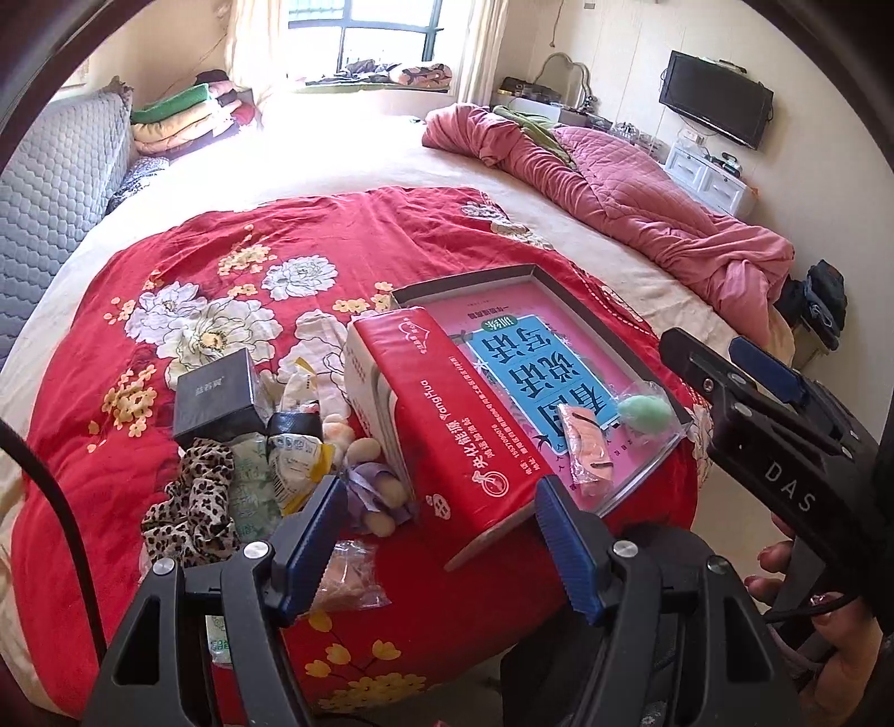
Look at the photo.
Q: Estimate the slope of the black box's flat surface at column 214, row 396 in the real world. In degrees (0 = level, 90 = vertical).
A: 8°
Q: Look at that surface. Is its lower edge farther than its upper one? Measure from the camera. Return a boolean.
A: false
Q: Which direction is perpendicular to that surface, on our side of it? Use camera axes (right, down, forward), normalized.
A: x=0.02, y=-0.72, z=-0.69
